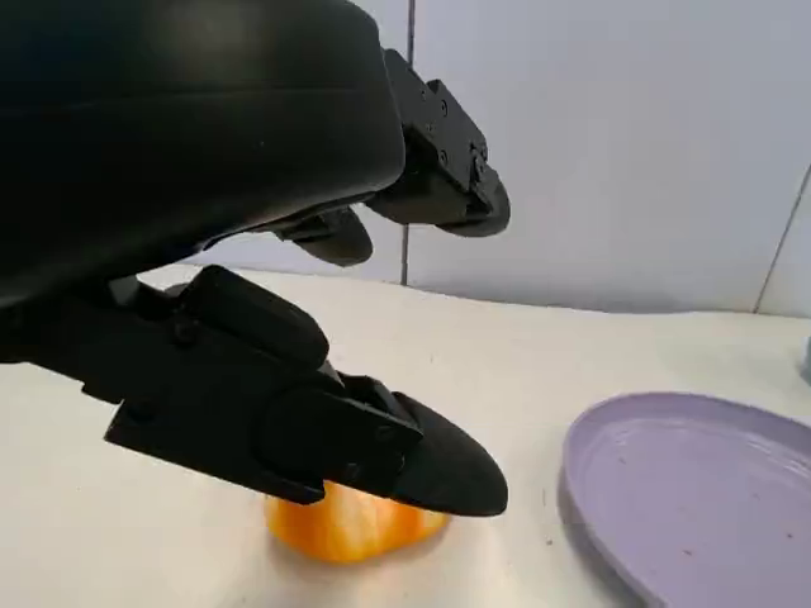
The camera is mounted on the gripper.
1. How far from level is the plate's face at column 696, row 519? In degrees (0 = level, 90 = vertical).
2 degrees
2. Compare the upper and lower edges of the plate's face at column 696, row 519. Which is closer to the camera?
lower
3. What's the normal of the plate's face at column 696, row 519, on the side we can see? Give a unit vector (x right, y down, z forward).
[0.04, -0.91, -0.42]
